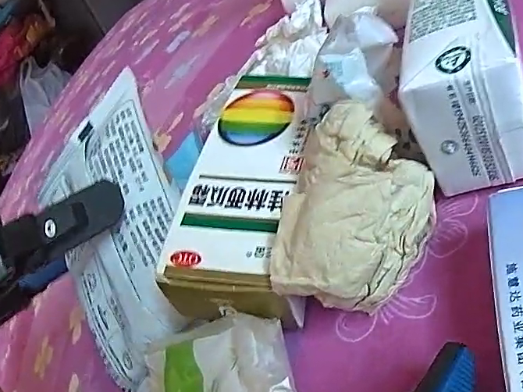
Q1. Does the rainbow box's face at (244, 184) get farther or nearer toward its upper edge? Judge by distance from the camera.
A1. Farther

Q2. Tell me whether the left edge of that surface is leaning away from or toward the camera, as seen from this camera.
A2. Away

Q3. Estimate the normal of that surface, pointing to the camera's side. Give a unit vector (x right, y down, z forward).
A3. (-0.22, -0.64, -0.74)

